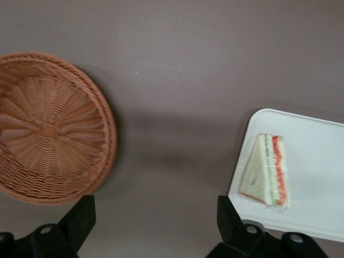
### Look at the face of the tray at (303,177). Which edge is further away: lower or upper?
the lower edge

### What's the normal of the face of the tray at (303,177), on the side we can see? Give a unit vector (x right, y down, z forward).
[-0.01, 0.21, -0.98]

